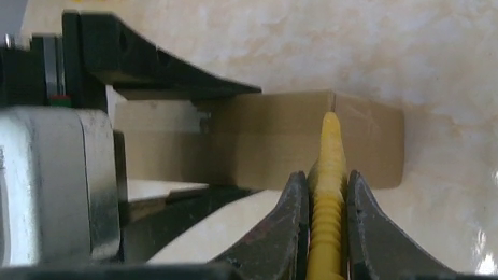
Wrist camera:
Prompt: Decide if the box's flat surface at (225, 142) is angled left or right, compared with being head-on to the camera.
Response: Left

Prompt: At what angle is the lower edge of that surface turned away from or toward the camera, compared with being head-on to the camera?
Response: 3° toward the camera

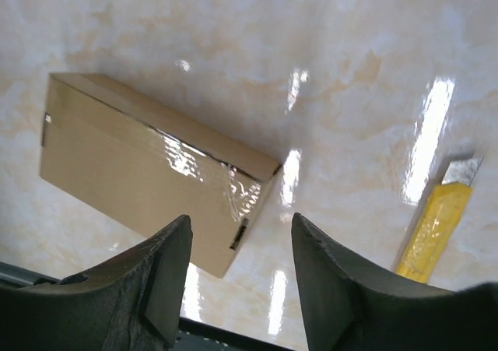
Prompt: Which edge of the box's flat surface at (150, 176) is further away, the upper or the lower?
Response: The lower edge

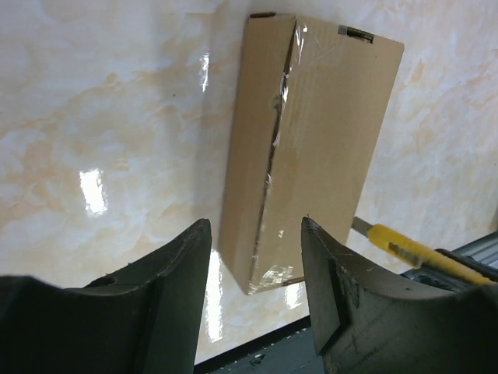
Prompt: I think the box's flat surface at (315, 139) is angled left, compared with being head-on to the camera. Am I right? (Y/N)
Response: N

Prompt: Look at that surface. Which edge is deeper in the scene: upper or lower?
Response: The lower edge

